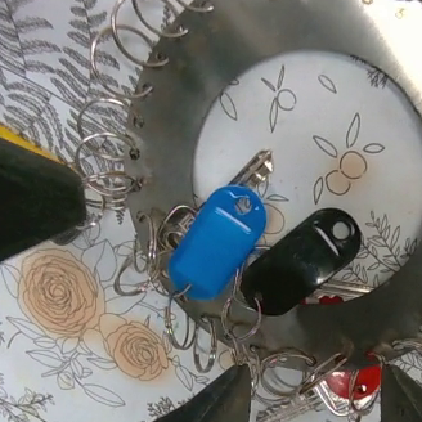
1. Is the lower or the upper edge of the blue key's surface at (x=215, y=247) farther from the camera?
lower
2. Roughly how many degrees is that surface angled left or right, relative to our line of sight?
left by 16°
